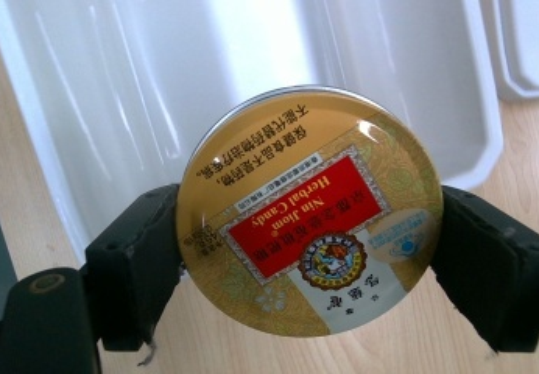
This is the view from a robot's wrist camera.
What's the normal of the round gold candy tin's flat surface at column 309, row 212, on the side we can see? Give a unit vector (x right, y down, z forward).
[-0.01, 0.26, -0.97]

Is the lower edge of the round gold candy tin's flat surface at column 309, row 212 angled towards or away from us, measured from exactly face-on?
away from us

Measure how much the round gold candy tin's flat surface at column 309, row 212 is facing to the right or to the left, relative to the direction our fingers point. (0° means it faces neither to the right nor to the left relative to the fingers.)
to the right by 1°

